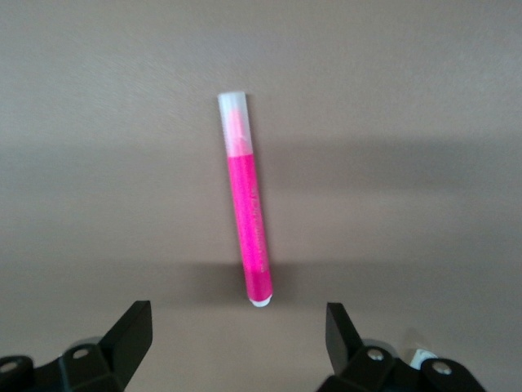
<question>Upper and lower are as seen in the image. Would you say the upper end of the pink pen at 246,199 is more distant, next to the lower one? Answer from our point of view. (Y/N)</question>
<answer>N</answer>
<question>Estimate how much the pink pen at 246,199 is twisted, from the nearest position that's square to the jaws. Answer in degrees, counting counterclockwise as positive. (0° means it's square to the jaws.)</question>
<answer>7</answer>
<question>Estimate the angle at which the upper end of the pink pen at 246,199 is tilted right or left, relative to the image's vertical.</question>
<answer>left by 9 deg</answer>
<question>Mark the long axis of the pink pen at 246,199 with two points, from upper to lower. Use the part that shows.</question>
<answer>230,92 and 263,306</answer>
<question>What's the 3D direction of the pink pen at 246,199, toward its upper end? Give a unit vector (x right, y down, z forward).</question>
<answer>(-0.14, -0.97, -0.18)</answer>
